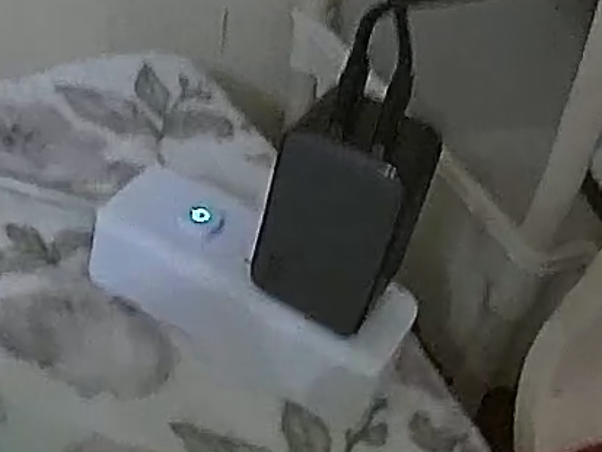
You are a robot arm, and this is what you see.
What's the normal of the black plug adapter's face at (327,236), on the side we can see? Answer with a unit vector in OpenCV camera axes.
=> x=-0.37, y=0.52, z=-0.77
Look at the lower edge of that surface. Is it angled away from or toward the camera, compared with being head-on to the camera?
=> Away.
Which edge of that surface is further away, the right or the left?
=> Left.
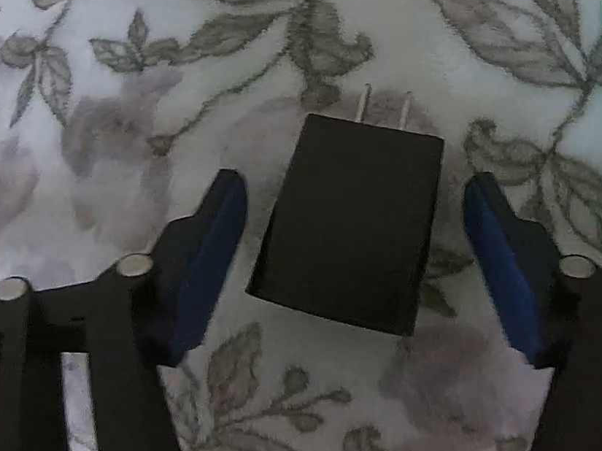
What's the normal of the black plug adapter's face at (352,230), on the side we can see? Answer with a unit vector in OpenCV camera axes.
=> x=-0.25, y=-0.16, z=-0.95
